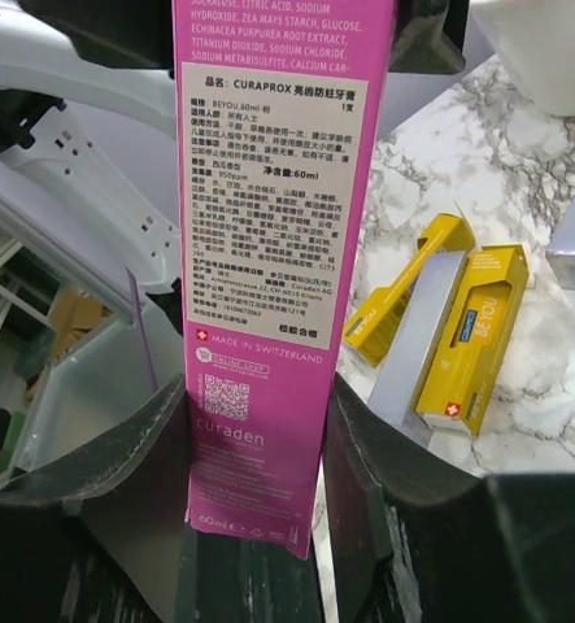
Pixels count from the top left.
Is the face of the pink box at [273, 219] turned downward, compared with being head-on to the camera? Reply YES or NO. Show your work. Normal (right, down, forward): [-0.17, 0.47, -0.86]
Result: YES
